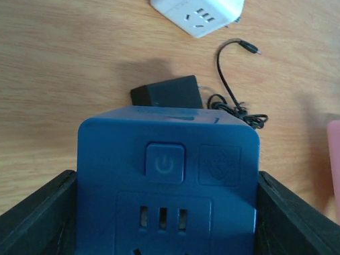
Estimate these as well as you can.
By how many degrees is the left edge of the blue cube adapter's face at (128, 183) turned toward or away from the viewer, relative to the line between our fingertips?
Away by 3 deg
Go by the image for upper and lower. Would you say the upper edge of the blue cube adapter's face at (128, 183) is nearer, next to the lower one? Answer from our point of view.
Yes
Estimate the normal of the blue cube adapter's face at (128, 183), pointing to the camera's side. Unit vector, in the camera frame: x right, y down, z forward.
x=-0.03, y=0.11, z=-0.99
